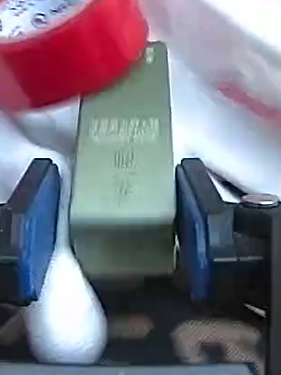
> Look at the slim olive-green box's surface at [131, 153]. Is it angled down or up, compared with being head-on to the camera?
up
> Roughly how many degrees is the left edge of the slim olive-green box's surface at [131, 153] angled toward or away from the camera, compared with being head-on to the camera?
0°
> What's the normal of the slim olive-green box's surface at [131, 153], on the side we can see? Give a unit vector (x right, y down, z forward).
x=0.01, y=-0.58, z=-0.81
